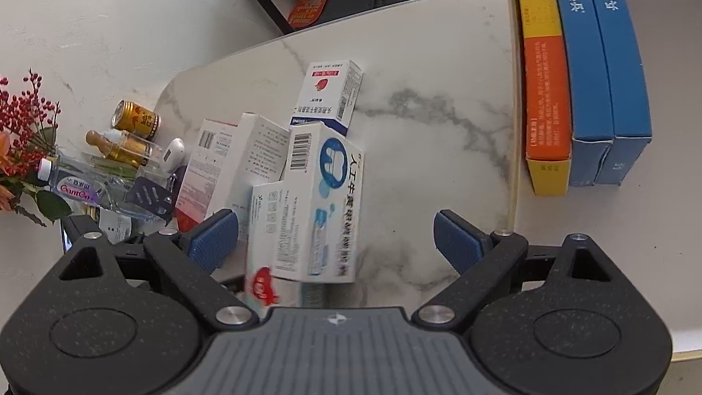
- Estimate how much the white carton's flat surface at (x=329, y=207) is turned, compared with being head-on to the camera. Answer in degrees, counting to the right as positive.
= 54
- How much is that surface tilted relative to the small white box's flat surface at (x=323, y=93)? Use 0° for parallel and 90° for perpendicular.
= 90°
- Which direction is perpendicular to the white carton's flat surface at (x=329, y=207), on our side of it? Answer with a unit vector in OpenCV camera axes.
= (0.84, 0.05, -0.54)
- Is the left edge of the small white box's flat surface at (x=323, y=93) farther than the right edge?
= yes
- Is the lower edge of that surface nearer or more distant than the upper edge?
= nearer
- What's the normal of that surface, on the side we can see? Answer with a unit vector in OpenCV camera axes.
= (-0.52, -0.21, -0.83)
